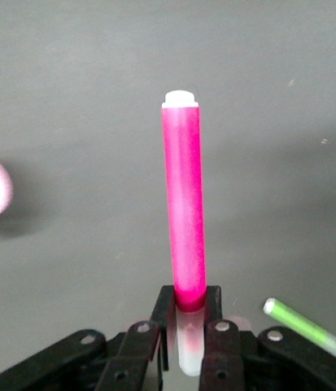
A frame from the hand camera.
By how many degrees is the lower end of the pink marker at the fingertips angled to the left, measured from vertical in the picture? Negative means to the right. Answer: -3
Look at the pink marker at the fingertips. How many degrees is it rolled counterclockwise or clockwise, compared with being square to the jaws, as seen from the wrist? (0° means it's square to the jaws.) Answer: CCW by 1 deg
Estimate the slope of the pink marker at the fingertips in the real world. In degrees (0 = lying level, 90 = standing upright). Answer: 2 deg
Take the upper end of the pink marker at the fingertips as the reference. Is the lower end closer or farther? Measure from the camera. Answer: farther
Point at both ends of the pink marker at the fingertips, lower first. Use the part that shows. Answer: (191, 311) and (179, 90)
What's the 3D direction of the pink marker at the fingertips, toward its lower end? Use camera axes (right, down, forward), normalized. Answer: (0.07, 0.97, 0.25)
